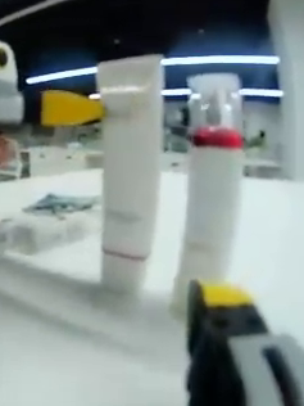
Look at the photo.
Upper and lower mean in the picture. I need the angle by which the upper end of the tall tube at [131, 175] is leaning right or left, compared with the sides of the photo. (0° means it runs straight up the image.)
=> 2° right
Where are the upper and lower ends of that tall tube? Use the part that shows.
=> [130, 55] and [120, 294]
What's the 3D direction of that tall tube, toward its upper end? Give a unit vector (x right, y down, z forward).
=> [0.07, -0.98, -0.17]
